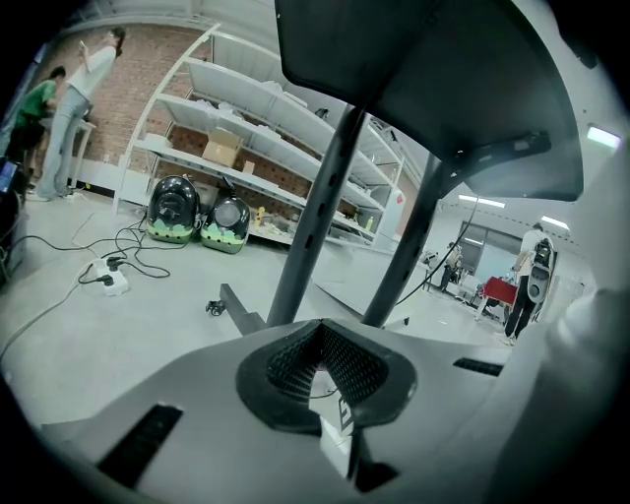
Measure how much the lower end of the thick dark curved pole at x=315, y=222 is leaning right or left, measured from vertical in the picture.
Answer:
20 deg left
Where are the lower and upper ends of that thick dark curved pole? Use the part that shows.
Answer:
x=277, y=329 and x=358, y=108
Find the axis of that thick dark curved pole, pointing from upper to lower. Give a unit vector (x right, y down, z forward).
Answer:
(-0.34, 0.92, 0.18)
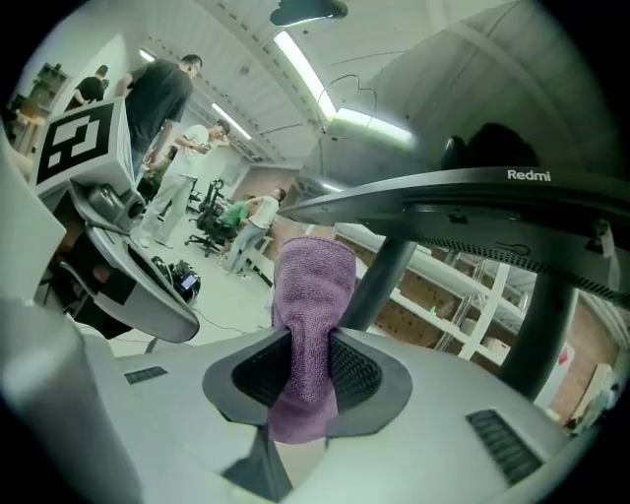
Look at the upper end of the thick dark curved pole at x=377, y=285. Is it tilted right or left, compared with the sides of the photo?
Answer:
right
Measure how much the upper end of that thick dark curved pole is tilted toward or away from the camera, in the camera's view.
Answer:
2 deg away
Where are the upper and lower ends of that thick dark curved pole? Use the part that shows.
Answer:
x=402, y=236 and x=348, y=332
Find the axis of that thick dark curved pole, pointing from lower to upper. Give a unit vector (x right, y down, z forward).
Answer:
(0.50, -0.87, 0.02)
